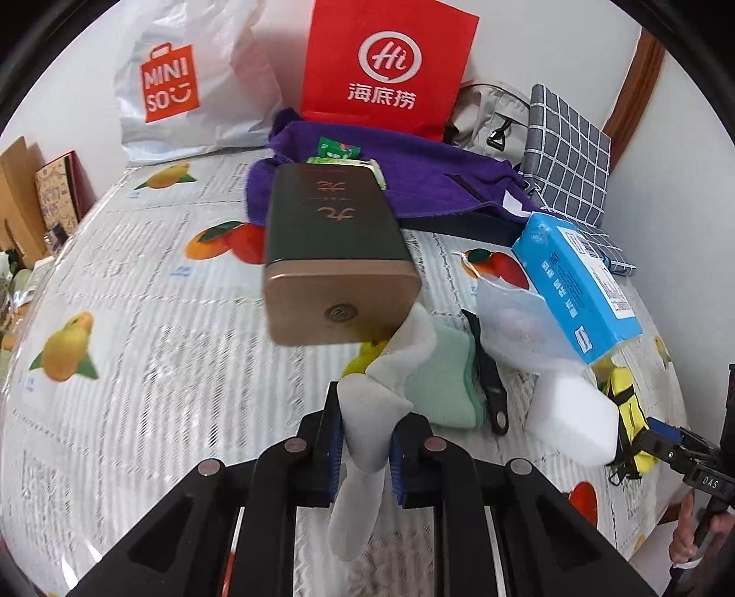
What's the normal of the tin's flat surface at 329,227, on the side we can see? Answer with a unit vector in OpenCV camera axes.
x=0.19, y=-0.61, z=-0.77
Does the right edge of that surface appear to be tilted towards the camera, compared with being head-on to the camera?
no
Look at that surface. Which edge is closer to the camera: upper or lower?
lower
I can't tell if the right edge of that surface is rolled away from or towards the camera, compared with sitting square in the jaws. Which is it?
away
